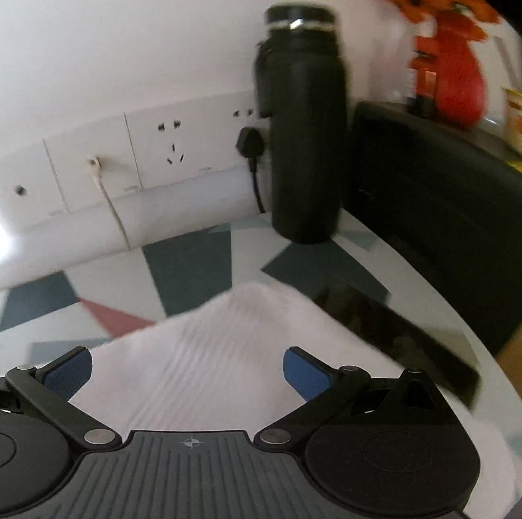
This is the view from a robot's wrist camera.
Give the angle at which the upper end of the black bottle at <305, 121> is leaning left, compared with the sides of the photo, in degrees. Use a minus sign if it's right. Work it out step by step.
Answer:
Ends: upper <286, 3>; lower <308, 244>
Result: 5
